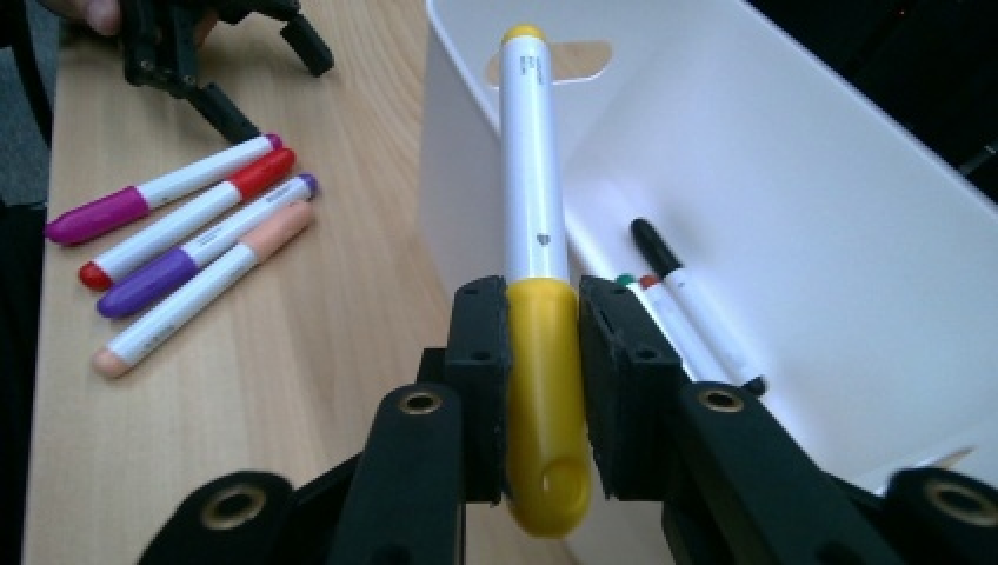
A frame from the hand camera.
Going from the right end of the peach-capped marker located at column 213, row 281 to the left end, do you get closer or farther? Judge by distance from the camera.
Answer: Closer
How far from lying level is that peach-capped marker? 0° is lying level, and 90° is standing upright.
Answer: 1 degree
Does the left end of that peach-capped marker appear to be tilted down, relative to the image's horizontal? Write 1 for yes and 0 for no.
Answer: 1
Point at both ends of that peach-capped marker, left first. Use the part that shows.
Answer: column 100, row 372 and column 308, row 204
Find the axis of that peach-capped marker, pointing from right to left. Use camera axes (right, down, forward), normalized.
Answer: [-0.48, 0.65, -0.60]
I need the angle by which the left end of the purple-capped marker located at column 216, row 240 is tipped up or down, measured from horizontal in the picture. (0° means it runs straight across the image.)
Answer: 34 degrees down
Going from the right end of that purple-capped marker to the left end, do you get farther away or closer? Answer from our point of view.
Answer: Closer
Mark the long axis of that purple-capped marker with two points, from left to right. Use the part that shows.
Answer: column 104, row 316 and column 312, row 175
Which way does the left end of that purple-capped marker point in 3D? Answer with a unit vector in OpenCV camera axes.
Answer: [-0.54, 0.62, -0.56]
